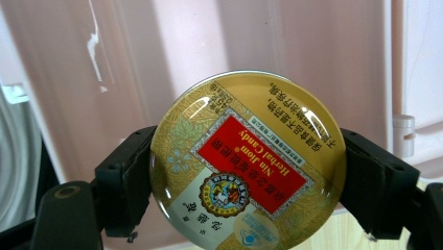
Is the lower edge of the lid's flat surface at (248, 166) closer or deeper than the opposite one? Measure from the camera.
Deeper

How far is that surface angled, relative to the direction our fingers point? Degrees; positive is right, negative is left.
-2

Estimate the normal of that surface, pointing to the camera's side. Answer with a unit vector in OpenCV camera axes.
[-0.03, 0.17, -0.98]

